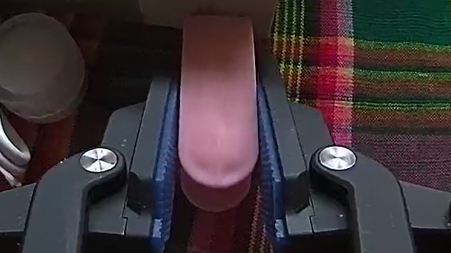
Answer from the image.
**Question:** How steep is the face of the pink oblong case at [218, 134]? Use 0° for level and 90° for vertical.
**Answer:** 5 deg.

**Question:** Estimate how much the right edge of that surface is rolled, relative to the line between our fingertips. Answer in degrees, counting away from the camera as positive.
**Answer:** -4

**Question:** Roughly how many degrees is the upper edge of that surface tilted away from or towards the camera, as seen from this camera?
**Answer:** Away by 14 deg.

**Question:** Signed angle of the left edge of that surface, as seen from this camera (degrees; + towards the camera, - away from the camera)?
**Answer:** -3

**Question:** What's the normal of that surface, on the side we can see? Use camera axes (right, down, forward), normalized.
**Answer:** (-0.04, -0.26, -0.96)

